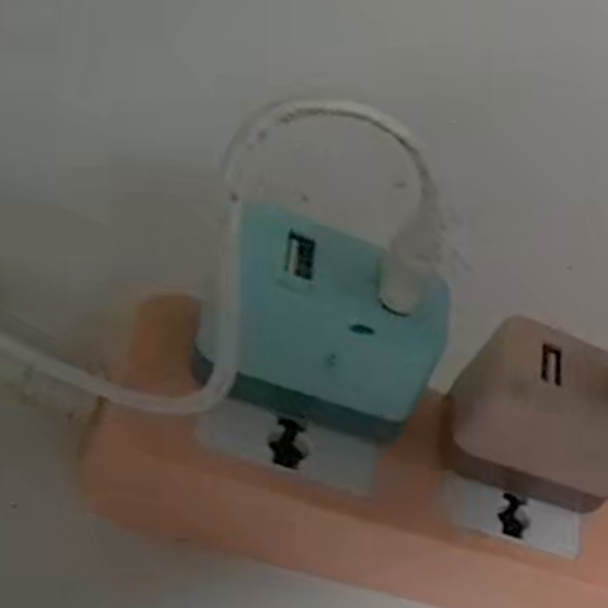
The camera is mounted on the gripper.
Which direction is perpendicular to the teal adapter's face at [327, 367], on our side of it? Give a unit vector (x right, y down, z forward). (-0.09, 0.73, -0.68)
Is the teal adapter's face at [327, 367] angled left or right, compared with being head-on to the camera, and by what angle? 6° left.
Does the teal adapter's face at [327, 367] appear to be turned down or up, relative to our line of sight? Down.
